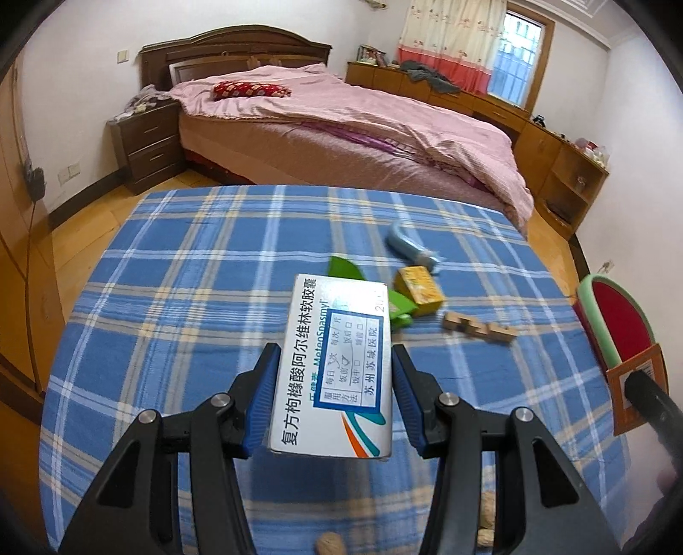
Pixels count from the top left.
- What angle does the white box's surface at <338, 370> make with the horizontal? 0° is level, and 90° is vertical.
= 8 degrees
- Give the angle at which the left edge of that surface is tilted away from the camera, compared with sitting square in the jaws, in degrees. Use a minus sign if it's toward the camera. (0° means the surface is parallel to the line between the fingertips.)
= -4
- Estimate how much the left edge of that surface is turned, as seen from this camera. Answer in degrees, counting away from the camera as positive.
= -5
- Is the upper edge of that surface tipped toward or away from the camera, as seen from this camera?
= away from the camera
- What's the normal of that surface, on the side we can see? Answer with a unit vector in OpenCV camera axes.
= x=0.10, y=-0.60, z=-0.80
